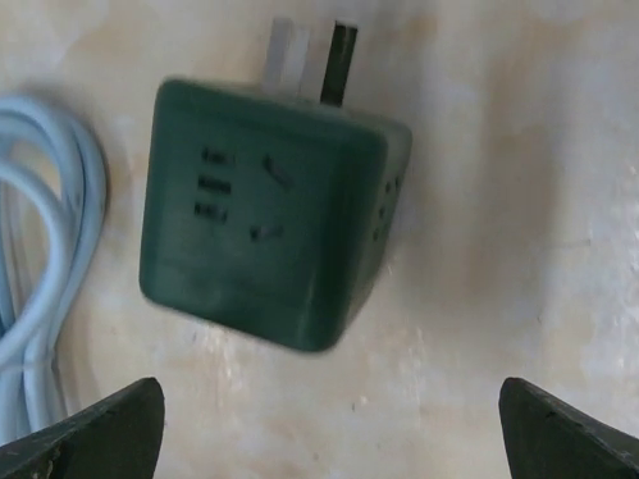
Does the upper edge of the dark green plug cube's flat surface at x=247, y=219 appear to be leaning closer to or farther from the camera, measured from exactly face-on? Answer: closer
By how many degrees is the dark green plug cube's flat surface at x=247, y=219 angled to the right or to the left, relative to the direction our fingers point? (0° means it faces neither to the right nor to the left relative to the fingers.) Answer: left by 15°
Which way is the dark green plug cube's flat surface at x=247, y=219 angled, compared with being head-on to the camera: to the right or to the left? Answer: left
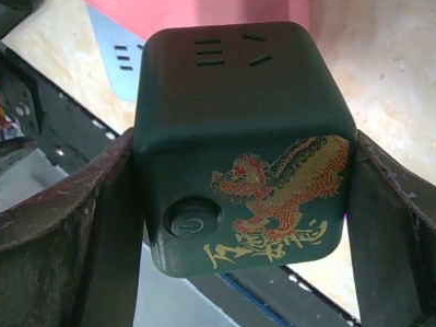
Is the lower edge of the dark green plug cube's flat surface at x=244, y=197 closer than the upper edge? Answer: no
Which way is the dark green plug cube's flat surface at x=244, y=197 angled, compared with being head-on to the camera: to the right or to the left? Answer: right
